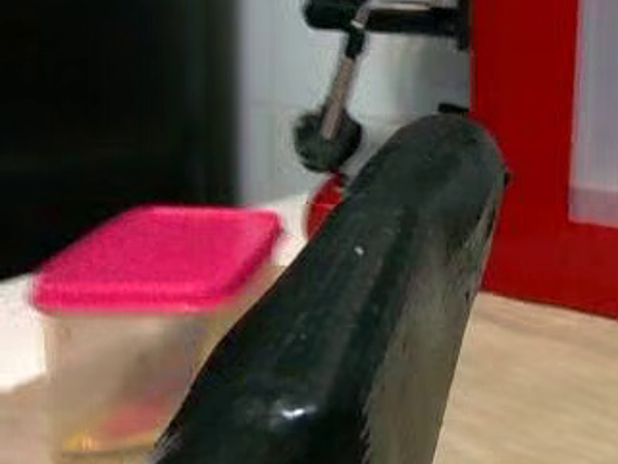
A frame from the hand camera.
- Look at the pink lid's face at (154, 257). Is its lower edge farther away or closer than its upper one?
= Closer
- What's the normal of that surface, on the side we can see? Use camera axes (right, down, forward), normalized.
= x=0.03, y=-0.94, z=-0.33
